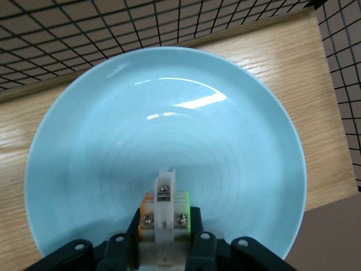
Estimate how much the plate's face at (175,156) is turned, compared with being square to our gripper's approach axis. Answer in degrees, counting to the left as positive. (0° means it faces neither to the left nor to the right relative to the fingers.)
-4
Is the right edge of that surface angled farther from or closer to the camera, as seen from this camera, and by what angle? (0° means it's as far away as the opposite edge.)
2° farther.
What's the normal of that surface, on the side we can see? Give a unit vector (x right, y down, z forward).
[0.06, 0.02, -1.00]
